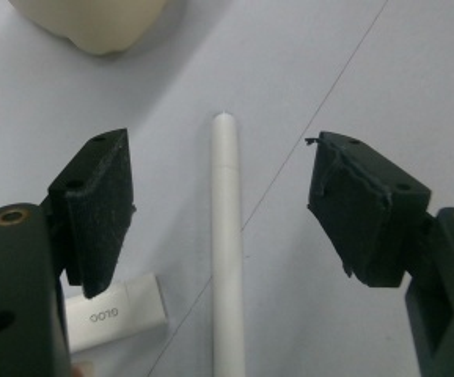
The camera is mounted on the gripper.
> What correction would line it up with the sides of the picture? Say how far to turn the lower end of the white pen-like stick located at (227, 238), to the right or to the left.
turn it to the left by 2°
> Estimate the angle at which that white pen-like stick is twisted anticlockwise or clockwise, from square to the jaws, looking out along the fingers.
anticlockwise by 1°
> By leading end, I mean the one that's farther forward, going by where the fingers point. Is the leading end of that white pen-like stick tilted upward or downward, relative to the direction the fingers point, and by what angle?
upward by 62°
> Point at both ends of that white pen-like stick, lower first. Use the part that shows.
(231, 376) and (223, 113)
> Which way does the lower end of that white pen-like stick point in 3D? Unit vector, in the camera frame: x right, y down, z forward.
(0.03, 0.98, -0.18)
